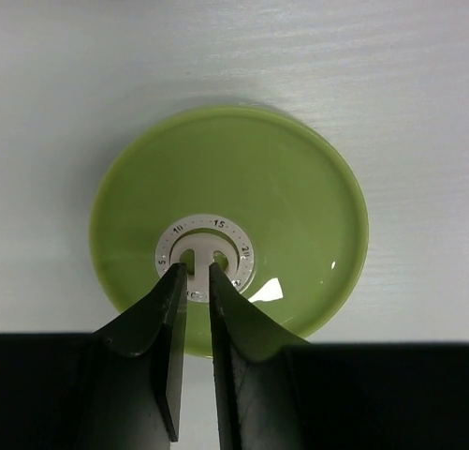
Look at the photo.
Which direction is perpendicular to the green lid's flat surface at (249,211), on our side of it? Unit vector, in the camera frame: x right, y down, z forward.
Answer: [0.12, 0.35, -0.93]
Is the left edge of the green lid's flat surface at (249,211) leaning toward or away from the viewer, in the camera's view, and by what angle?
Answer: 10° toward the viewer
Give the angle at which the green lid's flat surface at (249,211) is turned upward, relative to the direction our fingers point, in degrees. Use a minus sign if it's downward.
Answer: 29
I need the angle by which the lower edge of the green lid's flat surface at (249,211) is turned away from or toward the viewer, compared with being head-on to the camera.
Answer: 19° away from the viewer
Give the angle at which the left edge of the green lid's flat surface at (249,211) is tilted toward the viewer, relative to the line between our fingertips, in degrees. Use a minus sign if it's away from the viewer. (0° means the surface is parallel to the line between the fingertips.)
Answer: 2
